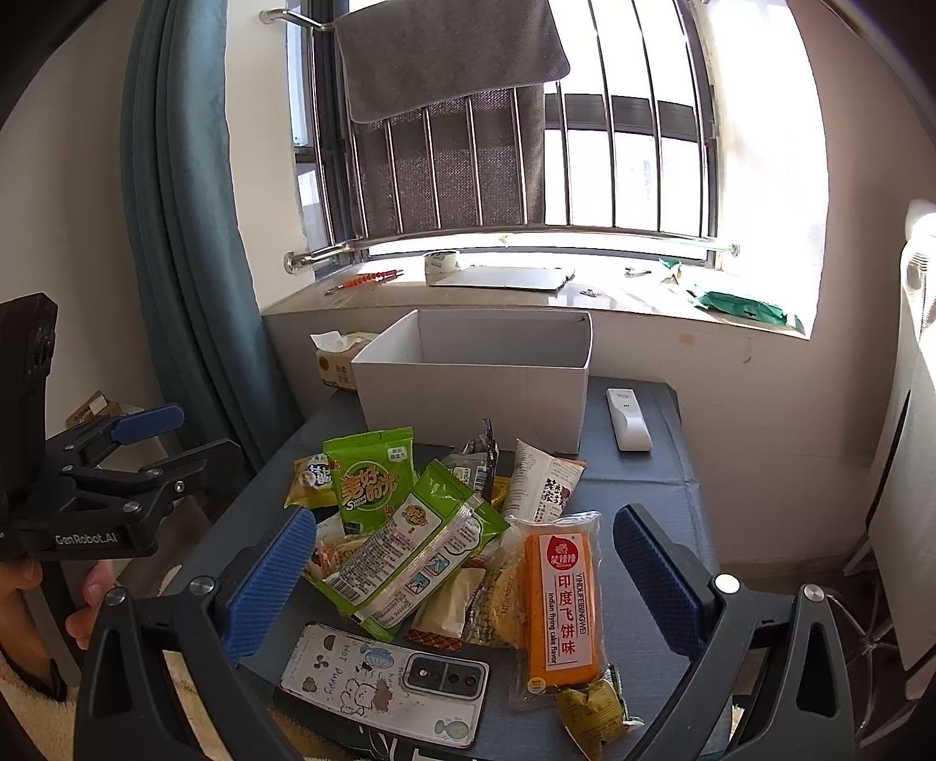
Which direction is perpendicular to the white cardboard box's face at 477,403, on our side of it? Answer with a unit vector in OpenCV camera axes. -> [-0.21, 0.49, -0.85]
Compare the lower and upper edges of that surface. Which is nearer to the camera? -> upper
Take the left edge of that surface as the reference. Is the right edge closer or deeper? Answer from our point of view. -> closer
